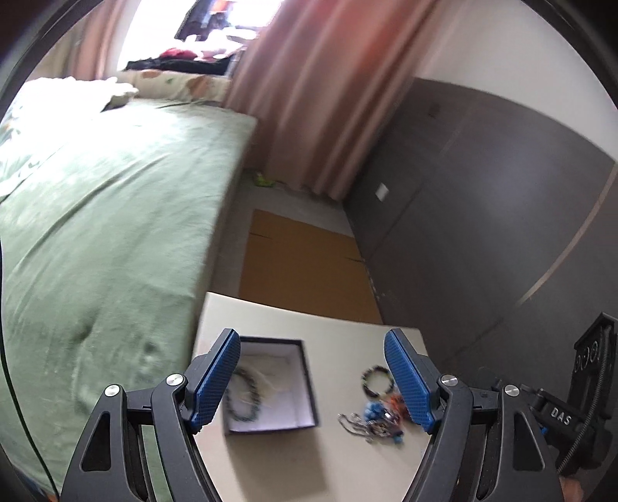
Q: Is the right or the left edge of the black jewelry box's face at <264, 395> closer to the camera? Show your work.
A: Normal (right, down, forward): (0.38, -0.63, -0.68)
Result: The left edge
